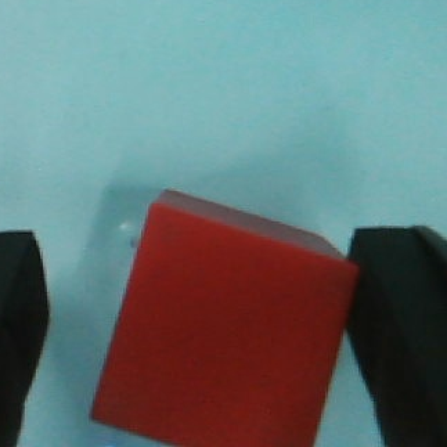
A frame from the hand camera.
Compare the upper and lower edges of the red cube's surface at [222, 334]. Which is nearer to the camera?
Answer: upper
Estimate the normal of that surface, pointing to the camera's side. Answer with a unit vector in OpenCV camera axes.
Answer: (0.03, 0.10, -0.99)
